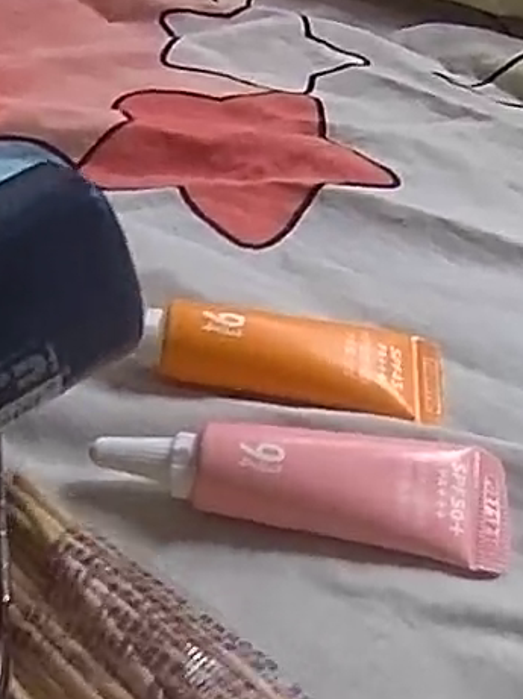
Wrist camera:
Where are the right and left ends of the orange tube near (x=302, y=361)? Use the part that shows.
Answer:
(x=449, y=382) and (x=154, y=345)
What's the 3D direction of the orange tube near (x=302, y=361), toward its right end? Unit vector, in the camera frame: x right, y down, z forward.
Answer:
(0.98, 0.12, 0.14)
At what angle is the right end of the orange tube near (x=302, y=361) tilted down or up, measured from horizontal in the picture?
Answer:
7° down.
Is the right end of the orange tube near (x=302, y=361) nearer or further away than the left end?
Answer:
Further away.
